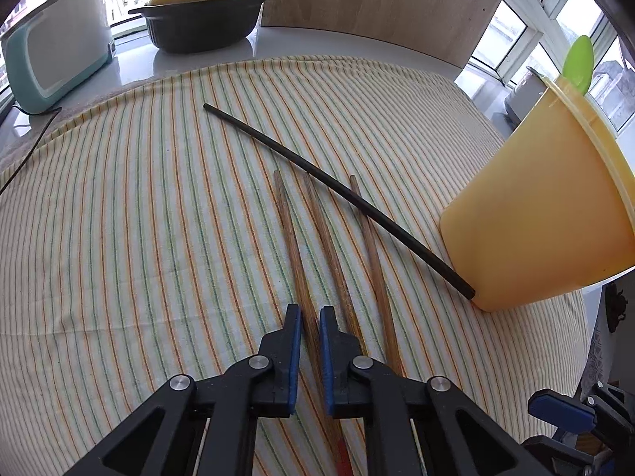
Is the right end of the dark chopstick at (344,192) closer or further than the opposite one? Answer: Closer
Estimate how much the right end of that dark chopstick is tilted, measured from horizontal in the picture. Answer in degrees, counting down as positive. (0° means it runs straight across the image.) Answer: 36
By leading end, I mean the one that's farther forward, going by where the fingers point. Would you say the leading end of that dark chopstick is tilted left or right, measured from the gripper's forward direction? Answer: Left
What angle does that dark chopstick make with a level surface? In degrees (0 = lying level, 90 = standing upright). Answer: 2 deg
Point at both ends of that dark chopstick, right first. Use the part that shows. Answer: (473,296) and (203,104)
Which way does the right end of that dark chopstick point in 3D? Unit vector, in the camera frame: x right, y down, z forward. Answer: x=0.79, y=0.60, z=-0.10
